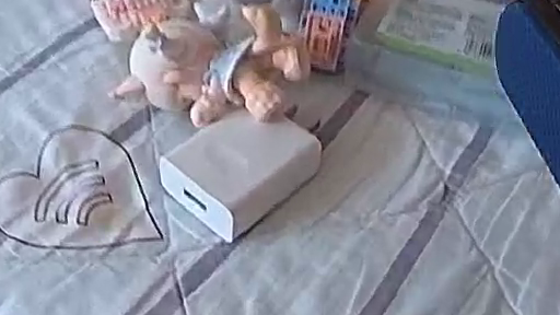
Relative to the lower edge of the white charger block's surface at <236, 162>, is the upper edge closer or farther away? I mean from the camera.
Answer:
farther away
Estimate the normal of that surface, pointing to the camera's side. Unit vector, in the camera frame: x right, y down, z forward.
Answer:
x=0.05, y=-0.60, z=-0.80
